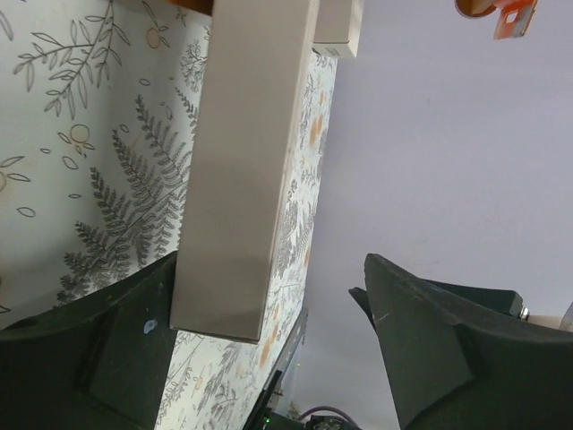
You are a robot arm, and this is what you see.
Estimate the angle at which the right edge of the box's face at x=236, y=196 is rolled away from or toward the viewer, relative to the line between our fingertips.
toward by 1 deg
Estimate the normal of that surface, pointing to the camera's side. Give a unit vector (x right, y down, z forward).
(-0.01, 0.06, -1.00)
